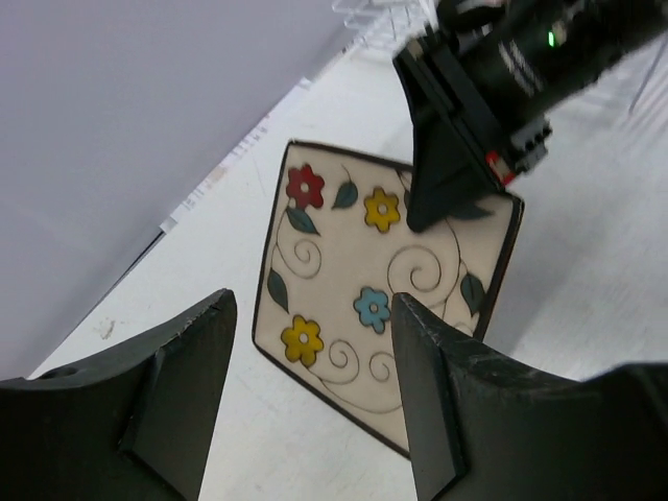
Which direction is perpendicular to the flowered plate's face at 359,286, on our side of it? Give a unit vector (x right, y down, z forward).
[-0.59, 0.11, -0.80]
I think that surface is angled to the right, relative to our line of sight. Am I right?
no
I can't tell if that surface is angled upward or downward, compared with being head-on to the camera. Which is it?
downward
